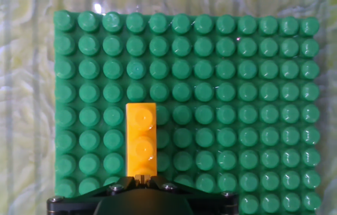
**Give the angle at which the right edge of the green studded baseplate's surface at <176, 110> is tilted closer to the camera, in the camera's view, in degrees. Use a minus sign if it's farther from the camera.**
-11

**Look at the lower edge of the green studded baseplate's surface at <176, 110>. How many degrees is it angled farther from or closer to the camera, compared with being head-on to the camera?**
0 degrees

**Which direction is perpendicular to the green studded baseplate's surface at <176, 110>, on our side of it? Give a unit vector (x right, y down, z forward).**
(0.16, -0.01, -0.99)

